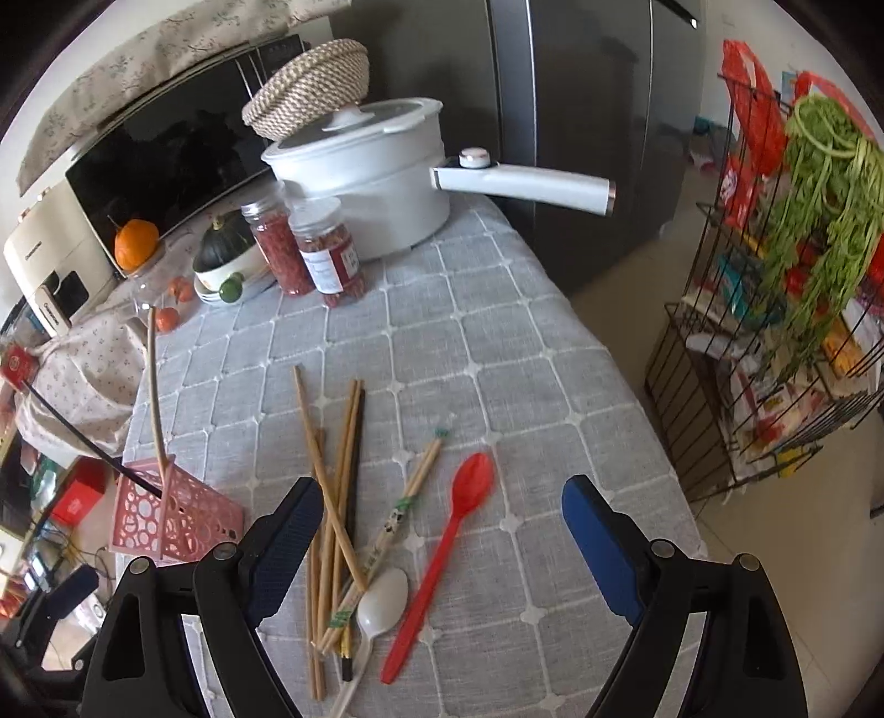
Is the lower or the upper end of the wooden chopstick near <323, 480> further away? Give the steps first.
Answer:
Ends: upper <294, 365>; lower <363, 592>
Axis, lower to upper (right, down, forward): [-0.43, -0.61, 0.66]
Result: the upper end
